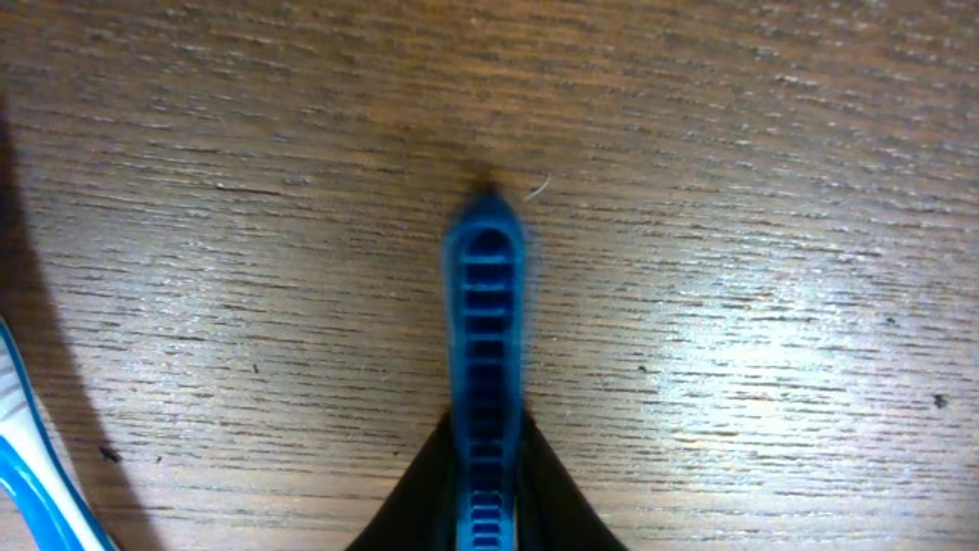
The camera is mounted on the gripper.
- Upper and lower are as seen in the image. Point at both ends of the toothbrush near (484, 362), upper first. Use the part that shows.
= (483, 193) and (486, 550)
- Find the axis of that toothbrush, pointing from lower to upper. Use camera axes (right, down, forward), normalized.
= (0.00, -0.93, -0.38)
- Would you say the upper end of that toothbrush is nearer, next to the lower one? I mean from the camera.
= Yep.
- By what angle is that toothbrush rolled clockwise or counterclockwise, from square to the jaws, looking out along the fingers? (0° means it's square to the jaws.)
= Counterclockwise by 1°.
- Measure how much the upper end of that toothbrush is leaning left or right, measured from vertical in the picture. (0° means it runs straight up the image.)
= Left by 1°.
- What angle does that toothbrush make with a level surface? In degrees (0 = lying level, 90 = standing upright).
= 8°.
